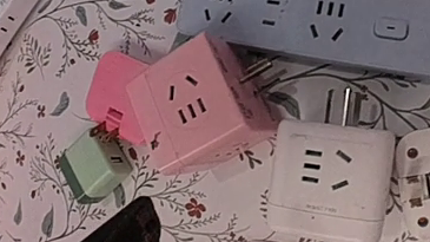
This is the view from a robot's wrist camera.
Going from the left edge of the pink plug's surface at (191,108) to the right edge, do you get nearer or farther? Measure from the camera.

nearer

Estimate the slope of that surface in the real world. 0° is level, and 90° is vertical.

0°

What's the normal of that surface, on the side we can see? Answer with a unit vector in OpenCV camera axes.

(-0.44, -0.04, -0.90)

